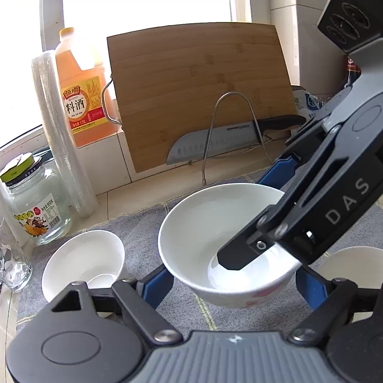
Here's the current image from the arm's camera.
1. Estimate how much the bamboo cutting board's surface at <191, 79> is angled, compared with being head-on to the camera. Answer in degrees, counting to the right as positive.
18
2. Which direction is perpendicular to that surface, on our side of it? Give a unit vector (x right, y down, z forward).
(0.29, 0.14, -0.95)
